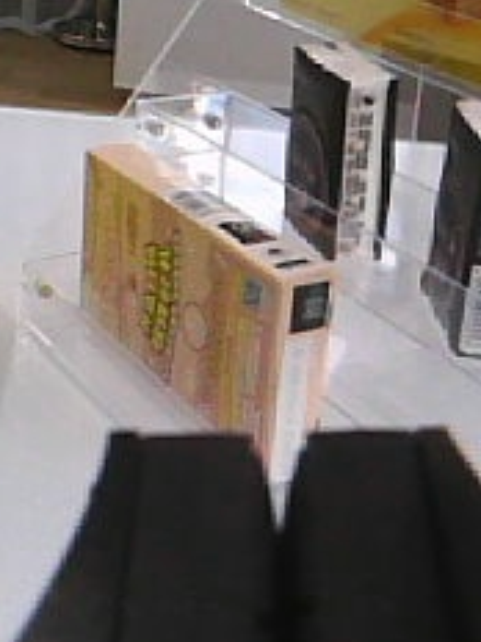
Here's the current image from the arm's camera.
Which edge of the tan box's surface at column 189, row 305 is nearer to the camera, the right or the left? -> The right edge
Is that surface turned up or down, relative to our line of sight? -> Down
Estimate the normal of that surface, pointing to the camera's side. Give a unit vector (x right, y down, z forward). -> x=-0.84, y=0.15, z=-0.53
